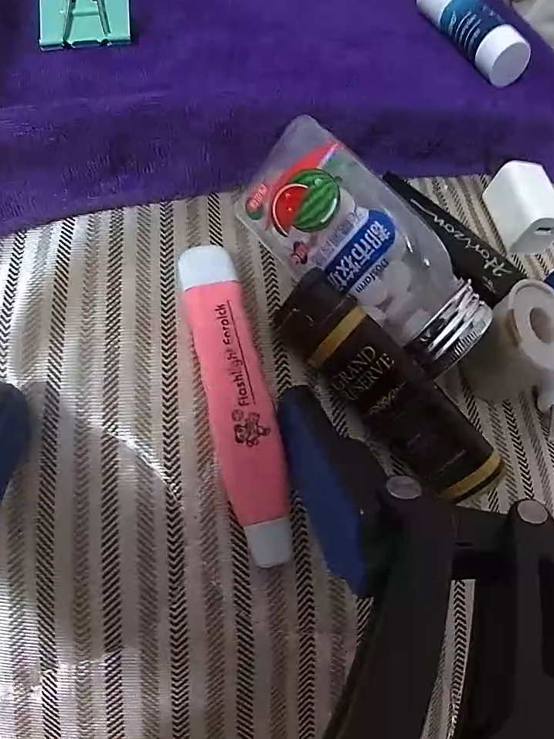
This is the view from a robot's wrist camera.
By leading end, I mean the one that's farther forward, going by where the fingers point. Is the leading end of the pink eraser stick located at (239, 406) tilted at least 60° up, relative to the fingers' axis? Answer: No.
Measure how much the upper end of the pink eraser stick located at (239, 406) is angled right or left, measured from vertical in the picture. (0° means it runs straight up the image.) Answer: 14° left.
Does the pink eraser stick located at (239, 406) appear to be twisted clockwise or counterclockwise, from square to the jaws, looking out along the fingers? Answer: Counterclockwise.
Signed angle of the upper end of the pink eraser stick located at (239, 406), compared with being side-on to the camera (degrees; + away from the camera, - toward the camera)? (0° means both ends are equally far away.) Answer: 9
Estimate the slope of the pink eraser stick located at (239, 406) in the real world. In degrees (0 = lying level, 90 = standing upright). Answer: 3°.
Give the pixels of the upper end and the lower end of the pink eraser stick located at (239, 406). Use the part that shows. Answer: (196, 247) and (277, 564)
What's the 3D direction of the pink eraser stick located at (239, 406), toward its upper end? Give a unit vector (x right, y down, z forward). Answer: x=-0.28, y=-0.94, z=0.19
